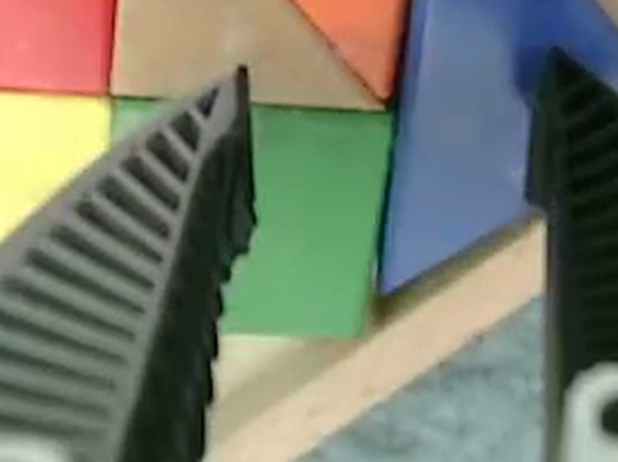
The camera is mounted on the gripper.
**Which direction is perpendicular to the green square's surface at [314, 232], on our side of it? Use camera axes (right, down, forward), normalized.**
x=-0.02, y=0.59, z=-0.81

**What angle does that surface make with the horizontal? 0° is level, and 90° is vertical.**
1 degree

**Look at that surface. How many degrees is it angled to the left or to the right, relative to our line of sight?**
left by 1 degree

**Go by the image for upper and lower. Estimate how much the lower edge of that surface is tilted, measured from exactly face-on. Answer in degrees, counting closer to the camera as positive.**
-36

